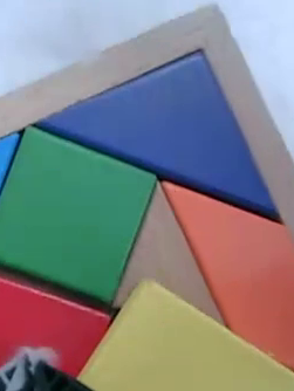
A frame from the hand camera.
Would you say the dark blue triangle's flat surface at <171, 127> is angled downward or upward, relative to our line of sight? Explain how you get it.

Normal (right, down, forward): x=0.26, y=-0.20, z=-0.95
Result: Up

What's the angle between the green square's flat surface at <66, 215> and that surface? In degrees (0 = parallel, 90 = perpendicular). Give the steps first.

Normal (right, down, forward): x=0.23, y=-0.20, z=-0.95
Other normal: x=0.26, y=-0.20, z=-0.95
Result: 2°

